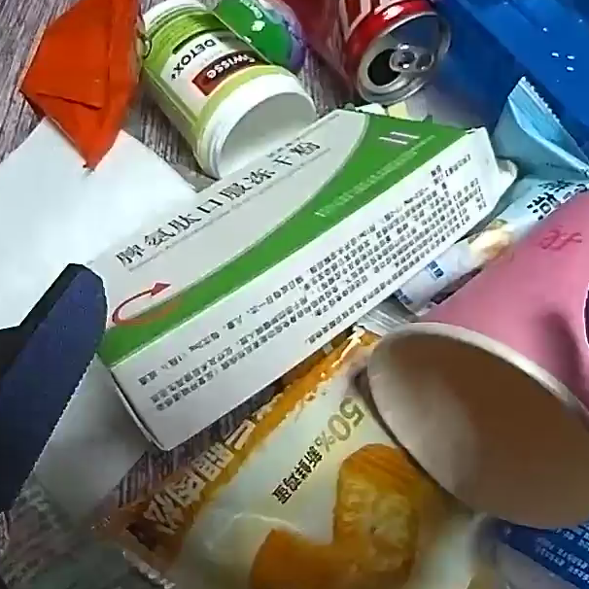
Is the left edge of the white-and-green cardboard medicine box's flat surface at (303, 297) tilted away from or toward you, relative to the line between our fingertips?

Toward

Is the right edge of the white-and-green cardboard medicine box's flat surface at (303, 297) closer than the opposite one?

No

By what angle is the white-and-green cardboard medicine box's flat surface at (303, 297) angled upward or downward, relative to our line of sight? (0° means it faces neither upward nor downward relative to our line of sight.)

Down by 14°

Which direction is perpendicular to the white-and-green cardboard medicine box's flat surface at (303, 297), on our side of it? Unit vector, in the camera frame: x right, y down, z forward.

(0.52, 0.20, -0.83)

